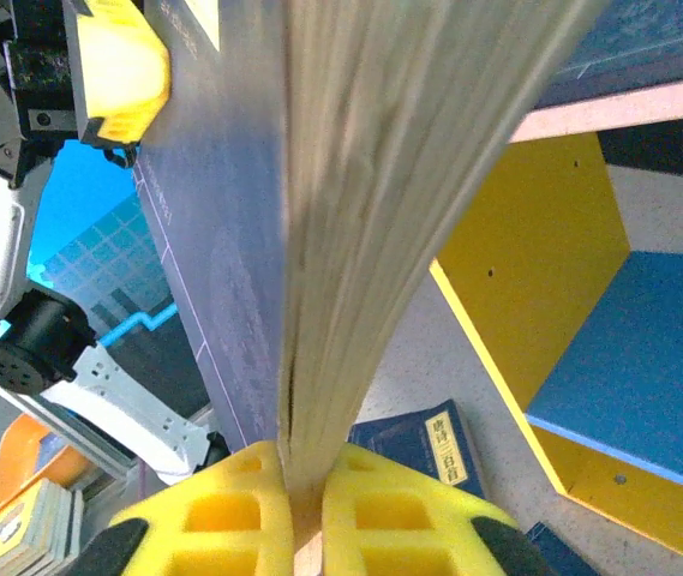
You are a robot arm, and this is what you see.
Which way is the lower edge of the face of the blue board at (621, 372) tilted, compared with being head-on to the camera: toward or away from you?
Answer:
toward me
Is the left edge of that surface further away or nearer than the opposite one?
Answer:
further away
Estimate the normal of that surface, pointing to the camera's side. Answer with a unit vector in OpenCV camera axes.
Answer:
(-0.50, -0.71, -0.51)
